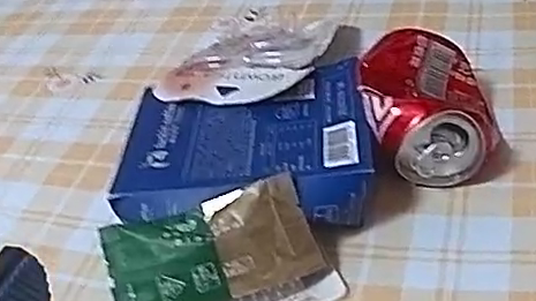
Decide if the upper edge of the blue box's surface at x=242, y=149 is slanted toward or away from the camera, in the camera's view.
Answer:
Away
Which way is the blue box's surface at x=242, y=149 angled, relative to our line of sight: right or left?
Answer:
Left
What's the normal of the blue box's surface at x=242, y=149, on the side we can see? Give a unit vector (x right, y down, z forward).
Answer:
[-0.16, -0.79, -0.59]
